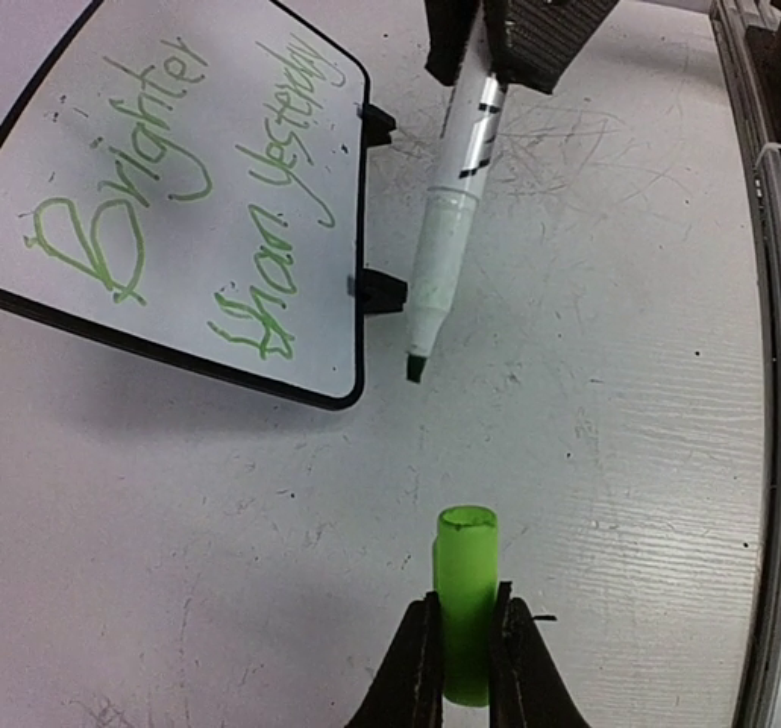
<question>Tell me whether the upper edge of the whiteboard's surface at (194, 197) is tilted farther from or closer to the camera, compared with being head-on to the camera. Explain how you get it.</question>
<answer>Normal (right, down, forward): [0.70, -0.32, -0.64]
Result: Farther from the camera</answer>
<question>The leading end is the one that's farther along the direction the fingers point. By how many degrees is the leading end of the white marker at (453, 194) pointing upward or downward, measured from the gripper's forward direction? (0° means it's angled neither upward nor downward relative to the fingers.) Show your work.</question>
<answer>Ends: upper (498, 9); lower (413, 381)
Axis, lower to upper (right, down, forward): [0.19, -0.97, -0.17]
Fingers: [0.15, -0.45, 0.88]
Result: 72 degrees upward</answer>
